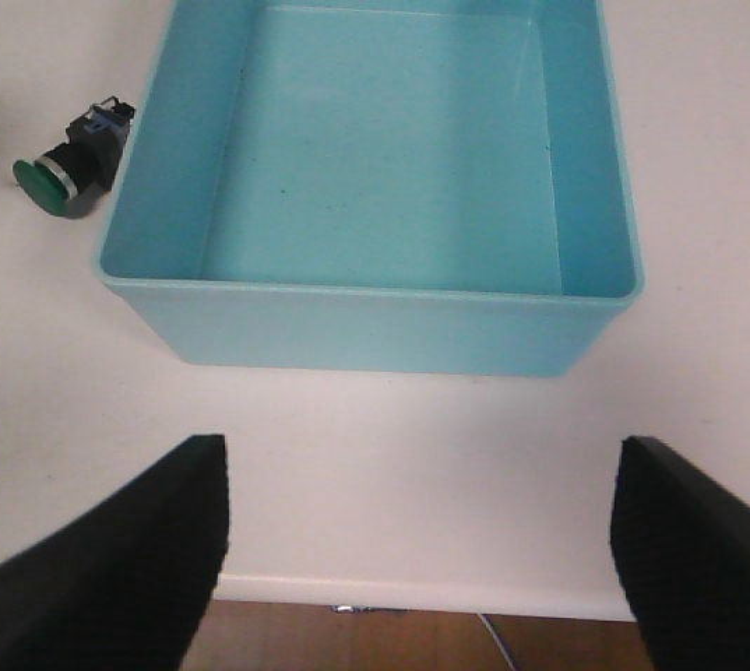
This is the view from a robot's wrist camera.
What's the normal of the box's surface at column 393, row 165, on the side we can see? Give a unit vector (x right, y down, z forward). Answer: [-0.02, -0.45, -0.89]
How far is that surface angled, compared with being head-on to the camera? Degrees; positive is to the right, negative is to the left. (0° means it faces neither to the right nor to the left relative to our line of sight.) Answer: 0
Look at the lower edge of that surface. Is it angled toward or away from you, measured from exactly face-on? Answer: toward
